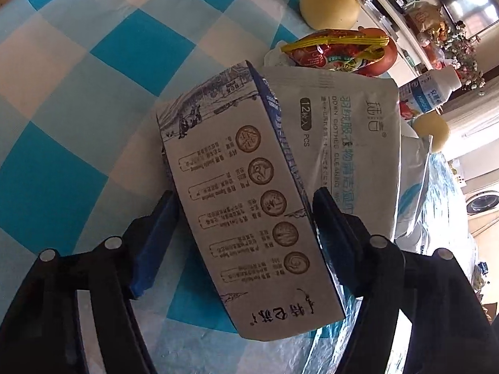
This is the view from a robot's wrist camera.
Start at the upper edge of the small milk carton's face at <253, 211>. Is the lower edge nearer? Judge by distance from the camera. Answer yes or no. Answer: no
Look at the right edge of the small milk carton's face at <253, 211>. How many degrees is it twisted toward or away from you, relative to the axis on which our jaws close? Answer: 17° toward
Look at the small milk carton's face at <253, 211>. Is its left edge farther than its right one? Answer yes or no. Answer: yes
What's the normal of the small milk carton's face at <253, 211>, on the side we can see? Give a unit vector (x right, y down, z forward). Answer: [-0.26, 0.12, -0.96]
